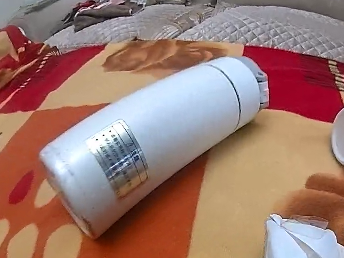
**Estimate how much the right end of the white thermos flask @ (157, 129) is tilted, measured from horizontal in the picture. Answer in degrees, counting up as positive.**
32

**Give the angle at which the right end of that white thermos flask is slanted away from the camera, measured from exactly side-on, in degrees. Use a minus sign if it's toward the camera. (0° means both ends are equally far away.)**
33

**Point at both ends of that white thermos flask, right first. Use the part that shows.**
(264, 74) and (62, 202)

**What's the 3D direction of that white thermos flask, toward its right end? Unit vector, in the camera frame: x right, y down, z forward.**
[0.75, -0.45, 0.50]

